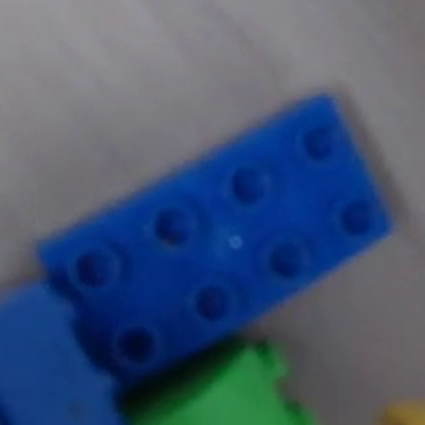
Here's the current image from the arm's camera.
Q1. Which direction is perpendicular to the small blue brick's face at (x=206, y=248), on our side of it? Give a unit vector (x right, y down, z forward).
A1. x=0.25, y=0.02, z=-0.97

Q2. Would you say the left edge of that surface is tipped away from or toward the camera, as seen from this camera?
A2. toward

